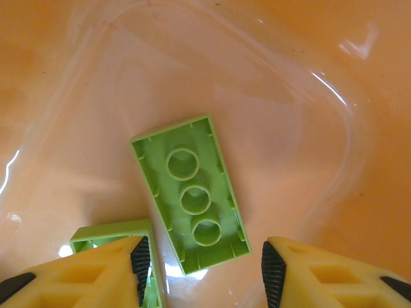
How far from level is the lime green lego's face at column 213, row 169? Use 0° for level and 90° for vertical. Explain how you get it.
Normal (right, down, forward): (0.11, 0.25, -0.96)
Up: (0.09, 0.26, -0.96)
Result: 1°

